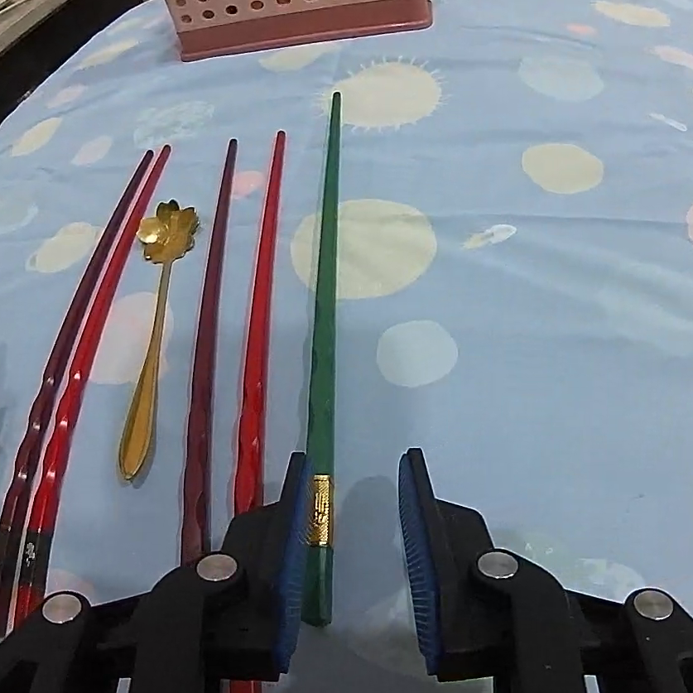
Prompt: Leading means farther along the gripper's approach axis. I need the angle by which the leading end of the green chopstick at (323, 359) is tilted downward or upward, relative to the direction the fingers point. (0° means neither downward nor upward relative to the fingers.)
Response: Upward by 41°.

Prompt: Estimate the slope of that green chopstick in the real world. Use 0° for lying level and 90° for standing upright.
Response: 1°.

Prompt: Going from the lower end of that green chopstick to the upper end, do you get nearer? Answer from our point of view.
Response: No.

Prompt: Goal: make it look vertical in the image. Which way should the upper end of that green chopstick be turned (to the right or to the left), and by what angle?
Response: Turn it to the left by 2°.

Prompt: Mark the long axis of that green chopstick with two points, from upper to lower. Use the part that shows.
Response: (335, 92) and (319, 626)

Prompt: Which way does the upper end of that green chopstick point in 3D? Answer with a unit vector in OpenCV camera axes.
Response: x=0.00, y=-0.83, z=0.56

